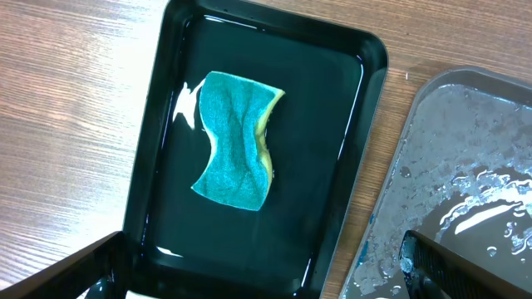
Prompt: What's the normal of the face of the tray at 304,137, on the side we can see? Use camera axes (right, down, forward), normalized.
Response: x=-0.01, y=0.11, z=-0.99

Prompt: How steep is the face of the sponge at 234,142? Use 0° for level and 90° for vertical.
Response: 2 deg

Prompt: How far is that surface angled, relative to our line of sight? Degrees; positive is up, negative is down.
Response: -6

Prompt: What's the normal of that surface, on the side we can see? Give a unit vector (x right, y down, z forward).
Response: x=-0.02, y=0.13, z=-0.99

